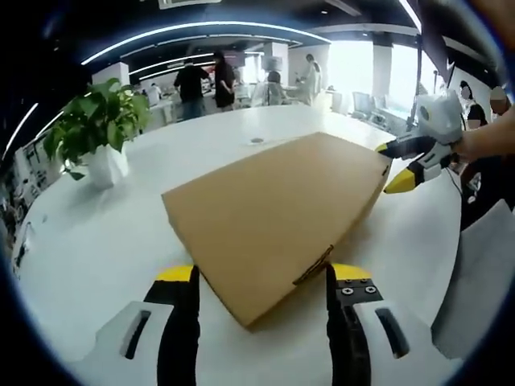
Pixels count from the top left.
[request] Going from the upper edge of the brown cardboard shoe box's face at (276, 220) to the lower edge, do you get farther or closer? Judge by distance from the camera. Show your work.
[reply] Normal (right, down, forward): x=-0.02, y=-0.77, z=-0.64
Result: closer
